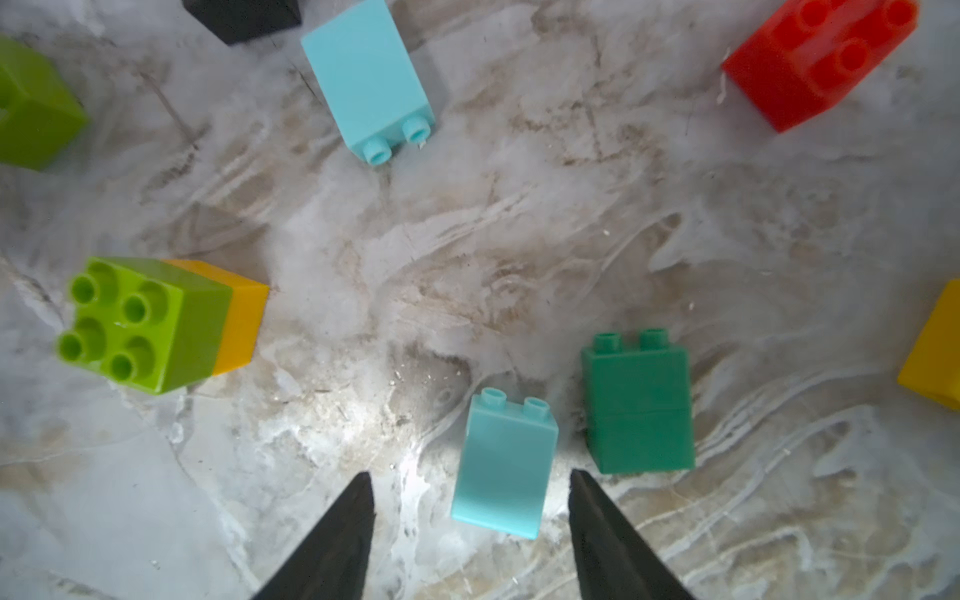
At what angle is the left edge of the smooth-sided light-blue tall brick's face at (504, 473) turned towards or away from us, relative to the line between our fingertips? Away from us by 3°.
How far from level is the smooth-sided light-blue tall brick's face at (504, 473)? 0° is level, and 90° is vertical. 2°.
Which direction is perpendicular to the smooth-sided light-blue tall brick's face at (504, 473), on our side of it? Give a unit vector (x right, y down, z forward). (-0.04, 0.02, -1.00)
